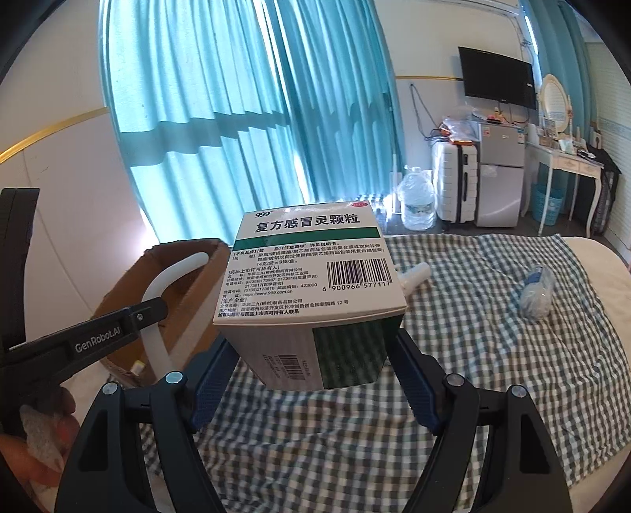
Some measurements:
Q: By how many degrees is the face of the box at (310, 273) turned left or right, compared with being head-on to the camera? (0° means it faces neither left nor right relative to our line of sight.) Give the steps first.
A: Normal (right, down, forward): [-0.13, -0.66, -0.74]
Result: 11° left.
